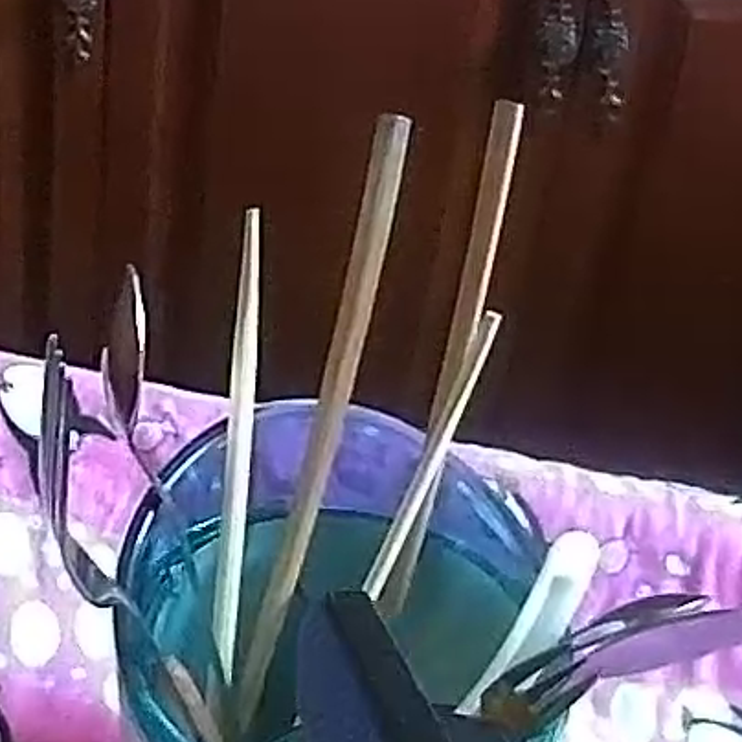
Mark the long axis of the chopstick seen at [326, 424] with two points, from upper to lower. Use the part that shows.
[399, 115] and [238, 728]
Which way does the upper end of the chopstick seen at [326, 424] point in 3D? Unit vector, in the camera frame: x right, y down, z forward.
x=0.25, y=-0.97, z=-0.06
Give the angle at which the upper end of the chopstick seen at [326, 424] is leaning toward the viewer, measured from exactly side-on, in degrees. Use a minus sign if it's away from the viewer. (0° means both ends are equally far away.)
7
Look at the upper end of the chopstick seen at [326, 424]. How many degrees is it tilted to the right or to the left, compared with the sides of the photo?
15 degrees to the right
